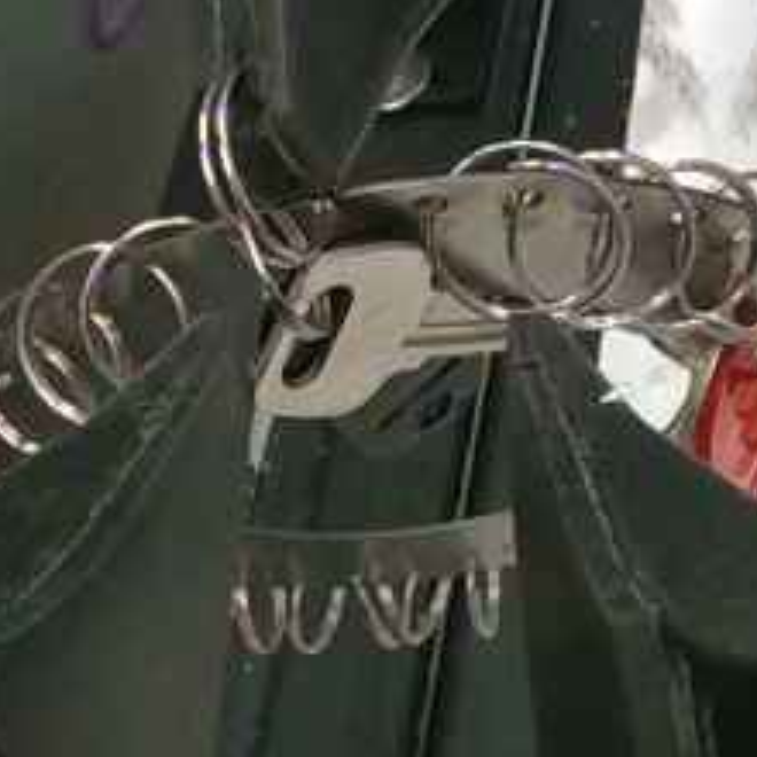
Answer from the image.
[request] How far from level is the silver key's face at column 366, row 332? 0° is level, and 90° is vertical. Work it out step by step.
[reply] Normal (right, down, forward): (0.19, 0.60, -0.77)
Up: (-0.29, -0.42, -0.86)
Result: 69 degrees
